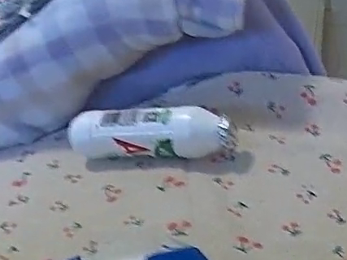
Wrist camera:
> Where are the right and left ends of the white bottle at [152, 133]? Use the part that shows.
[235, 134] and [68, 138]
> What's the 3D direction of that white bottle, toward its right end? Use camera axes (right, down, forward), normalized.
x=0.94, y=-0.03, z=-0.34
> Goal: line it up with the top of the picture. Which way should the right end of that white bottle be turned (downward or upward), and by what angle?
Turn it 1 degree downward.
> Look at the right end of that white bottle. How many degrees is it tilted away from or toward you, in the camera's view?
23 degrees toward me.
